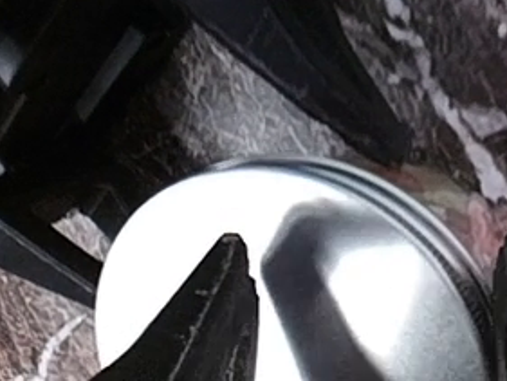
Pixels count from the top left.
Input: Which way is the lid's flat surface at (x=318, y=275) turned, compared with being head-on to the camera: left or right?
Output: left
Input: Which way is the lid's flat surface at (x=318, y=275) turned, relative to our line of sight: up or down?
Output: down
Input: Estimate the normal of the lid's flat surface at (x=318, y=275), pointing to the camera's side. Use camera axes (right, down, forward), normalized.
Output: (-0.49, 0.12, -0.86)
